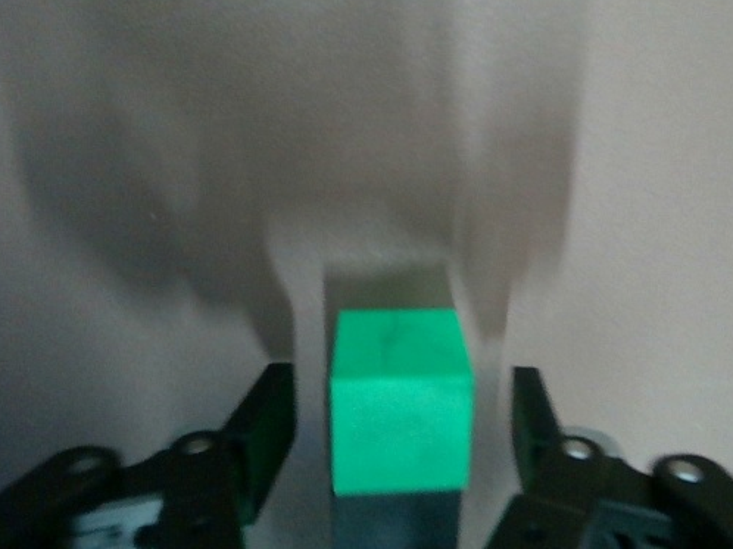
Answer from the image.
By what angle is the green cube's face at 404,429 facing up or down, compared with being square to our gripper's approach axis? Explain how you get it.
Normal (right, down, forward): (-0.03, 0.25, -0.97)
Fingers: (0.12, -0.21, 0.97)
Result: 2° down.

